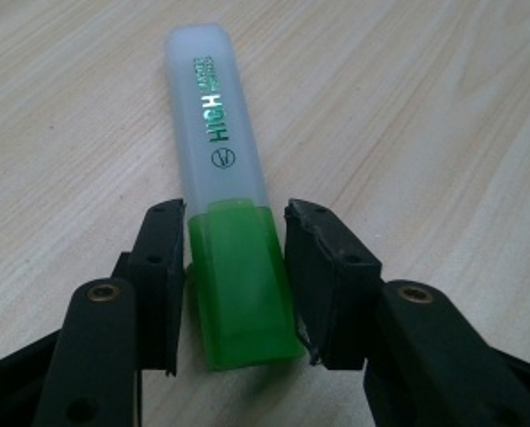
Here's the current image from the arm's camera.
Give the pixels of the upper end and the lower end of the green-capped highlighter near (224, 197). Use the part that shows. (193, 25) and (254, 364)
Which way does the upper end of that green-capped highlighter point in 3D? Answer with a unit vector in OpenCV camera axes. x=-0.20, y=-0.89, z=0.40
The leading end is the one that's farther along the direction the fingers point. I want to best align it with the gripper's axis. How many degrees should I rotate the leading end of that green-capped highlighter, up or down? Turn it down by 47 degrees
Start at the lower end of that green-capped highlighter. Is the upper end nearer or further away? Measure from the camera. Further away
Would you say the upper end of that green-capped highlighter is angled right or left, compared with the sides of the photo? Left
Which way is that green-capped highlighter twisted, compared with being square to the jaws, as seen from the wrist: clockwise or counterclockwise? Counterclockwise
